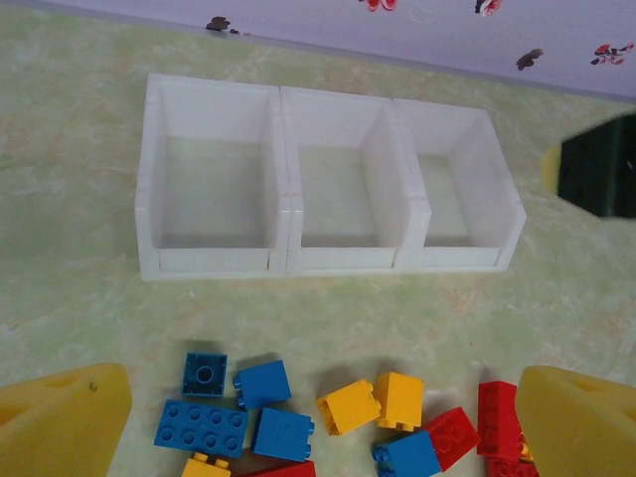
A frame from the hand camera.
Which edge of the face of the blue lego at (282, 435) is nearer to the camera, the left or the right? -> The left edge
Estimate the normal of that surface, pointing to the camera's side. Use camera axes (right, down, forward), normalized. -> [0.25, -0.44, -0.86]
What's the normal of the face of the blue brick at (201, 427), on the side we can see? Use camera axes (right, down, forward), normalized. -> [0.23, -0.47, -0.85]
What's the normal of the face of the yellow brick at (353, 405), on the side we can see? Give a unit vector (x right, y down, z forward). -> [0.23, -0.44, -0.87]
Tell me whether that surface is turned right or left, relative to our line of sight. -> Right
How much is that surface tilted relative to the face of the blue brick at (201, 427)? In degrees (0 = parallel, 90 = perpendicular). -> 2°
